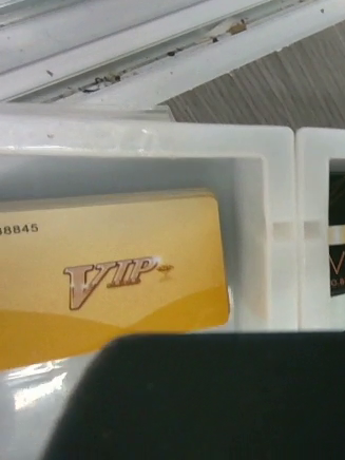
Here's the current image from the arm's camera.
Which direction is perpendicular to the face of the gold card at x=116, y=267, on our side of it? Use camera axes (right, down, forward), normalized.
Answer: [0.00, 0.11, -0.99]
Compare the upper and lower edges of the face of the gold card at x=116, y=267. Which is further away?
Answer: lower
